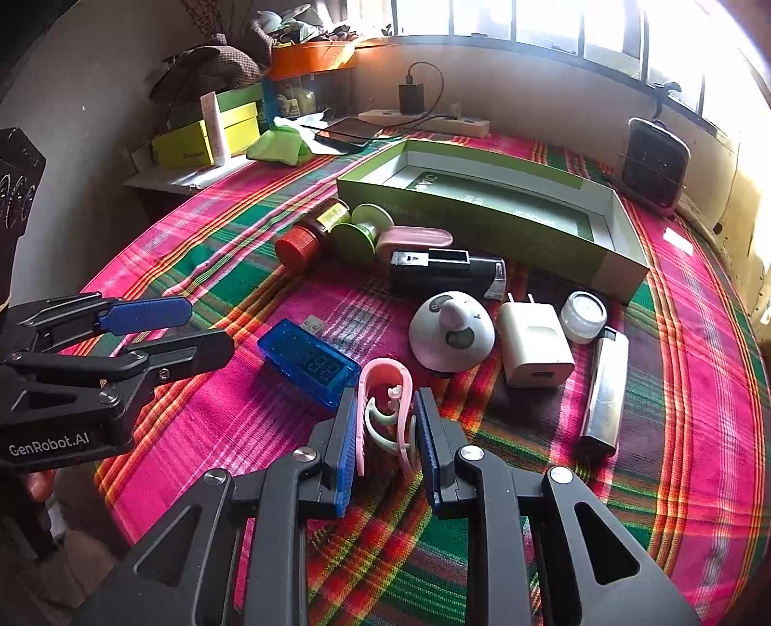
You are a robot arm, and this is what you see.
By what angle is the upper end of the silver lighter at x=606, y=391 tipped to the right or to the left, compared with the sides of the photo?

7 degrees right

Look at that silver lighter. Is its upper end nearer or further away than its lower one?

Further away

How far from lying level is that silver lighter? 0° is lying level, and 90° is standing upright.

1 degree

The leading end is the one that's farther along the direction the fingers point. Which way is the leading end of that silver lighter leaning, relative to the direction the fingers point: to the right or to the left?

Right

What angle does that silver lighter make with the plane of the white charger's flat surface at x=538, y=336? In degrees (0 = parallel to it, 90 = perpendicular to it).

2 degrees

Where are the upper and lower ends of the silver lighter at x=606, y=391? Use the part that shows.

x=610, y=326 and x=594, y=456

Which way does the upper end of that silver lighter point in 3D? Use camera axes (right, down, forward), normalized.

x=0.53, y=-0.63, z=0.56

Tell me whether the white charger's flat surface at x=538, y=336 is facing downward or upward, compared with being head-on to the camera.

Up

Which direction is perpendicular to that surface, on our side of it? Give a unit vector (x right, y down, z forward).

x=-0.03, y=-0.71, z=-0.71

